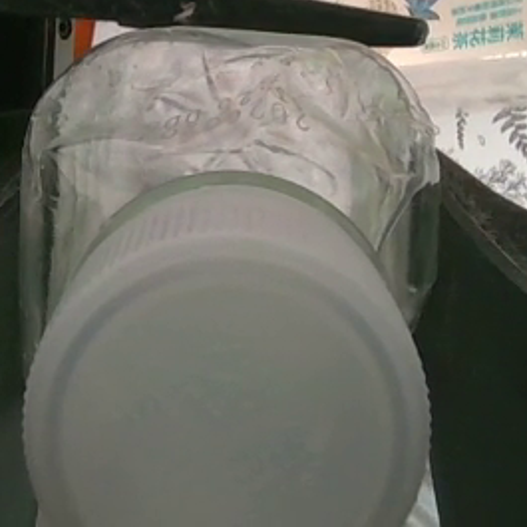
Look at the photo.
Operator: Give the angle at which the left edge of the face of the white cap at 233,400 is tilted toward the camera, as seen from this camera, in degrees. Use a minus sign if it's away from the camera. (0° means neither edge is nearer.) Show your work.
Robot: Normal (right, down, forward): x=0.08, y=0.24, z=-0.97
Result: 3
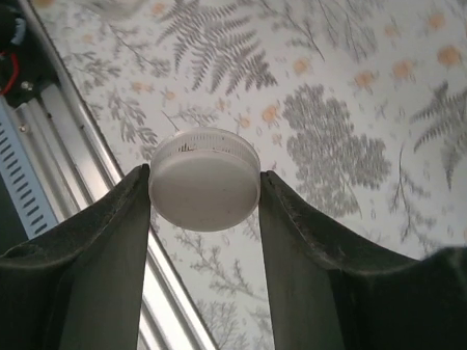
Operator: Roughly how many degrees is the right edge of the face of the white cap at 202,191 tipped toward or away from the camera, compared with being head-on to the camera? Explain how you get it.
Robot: Normal (right, down, forward): x=0.06, y=0.66, z=-0.75
Result: 0°
